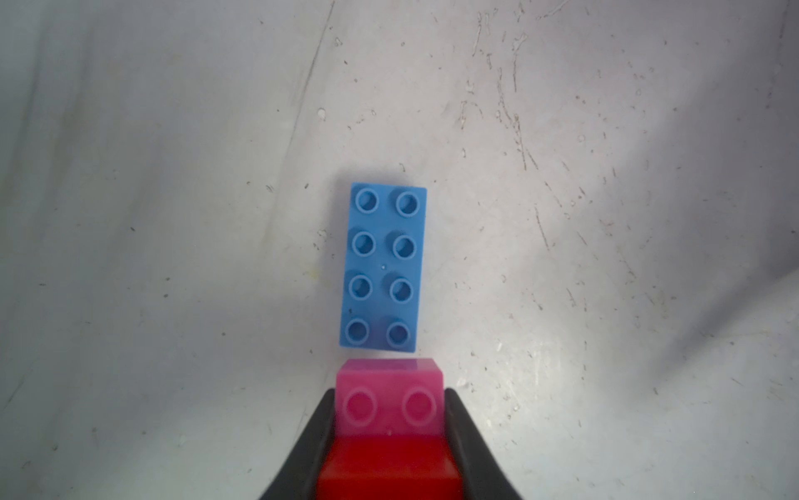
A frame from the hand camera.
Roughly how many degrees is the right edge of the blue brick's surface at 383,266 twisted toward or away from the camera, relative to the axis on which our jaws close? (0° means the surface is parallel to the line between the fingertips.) 0 degrees
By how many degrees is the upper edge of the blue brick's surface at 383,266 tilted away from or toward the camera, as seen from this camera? 3 degrees toward
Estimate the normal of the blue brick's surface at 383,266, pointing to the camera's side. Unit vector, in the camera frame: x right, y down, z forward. x=0.02, y=0.00, z=-1.00
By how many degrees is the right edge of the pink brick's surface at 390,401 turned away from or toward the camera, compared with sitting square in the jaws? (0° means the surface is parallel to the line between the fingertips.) 0 degrees
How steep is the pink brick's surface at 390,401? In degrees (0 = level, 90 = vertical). 7 degrees
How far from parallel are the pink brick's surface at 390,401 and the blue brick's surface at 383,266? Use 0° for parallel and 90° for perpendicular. 6 degrees
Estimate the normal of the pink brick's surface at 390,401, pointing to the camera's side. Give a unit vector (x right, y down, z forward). x=0.02, y=-0.11, z=-0.99
